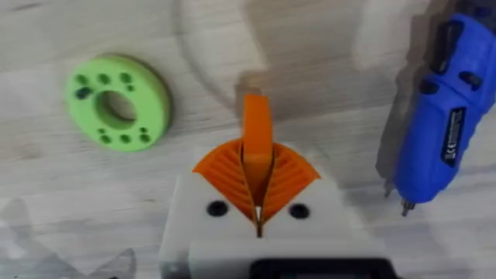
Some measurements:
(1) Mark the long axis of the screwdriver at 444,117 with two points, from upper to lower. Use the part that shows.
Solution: 483,0 and 410,218
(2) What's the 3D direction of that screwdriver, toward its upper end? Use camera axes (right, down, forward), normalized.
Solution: x=0.01, y=-0.89, z=-0.45
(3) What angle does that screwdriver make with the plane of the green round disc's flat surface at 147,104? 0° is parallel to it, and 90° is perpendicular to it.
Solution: 4 degrees
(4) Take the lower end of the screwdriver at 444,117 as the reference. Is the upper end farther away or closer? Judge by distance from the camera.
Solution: Closer
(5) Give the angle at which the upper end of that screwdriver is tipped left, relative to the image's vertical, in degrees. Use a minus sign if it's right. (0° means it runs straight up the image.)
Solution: -19
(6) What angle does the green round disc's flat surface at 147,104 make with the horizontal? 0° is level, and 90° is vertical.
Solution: 1 degree
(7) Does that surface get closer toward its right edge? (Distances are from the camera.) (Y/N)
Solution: Y
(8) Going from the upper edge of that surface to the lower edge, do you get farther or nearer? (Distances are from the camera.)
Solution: Farther
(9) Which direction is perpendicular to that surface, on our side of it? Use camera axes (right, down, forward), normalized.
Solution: x=-0.08, y=0.52, z=-0.85
